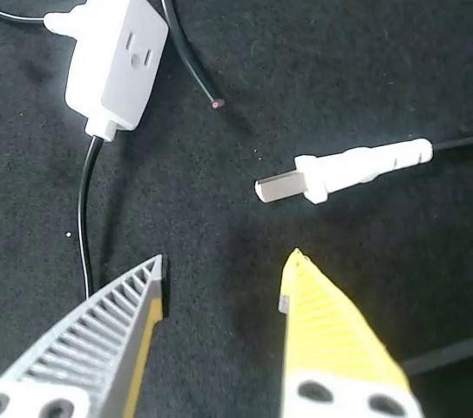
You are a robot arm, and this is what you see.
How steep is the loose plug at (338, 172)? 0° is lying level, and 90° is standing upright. 5°
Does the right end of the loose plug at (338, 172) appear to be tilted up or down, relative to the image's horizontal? up
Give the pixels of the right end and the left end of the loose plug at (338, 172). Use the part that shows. (434, 146) and (256, 194)
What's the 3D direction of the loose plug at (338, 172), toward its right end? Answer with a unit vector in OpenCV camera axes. [0.96, -0.26, -0.09]
